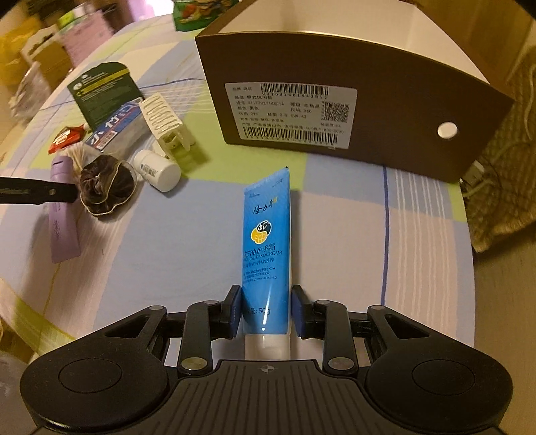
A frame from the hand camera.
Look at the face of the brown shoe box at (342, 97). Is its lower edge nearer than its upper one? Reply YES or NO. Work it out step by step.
Normal (right, down, forward): x=-0.21, y=0.87, z=-0.45
Result: NO
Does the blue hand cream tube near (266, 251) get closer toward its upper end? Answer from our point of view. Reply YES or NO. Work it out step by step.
Ends: upper (266, 166); lower (266, 335)
Axis, lower to upper (right, down, forward): x=0.00, y=-0.91, z=0.42
Result: NO
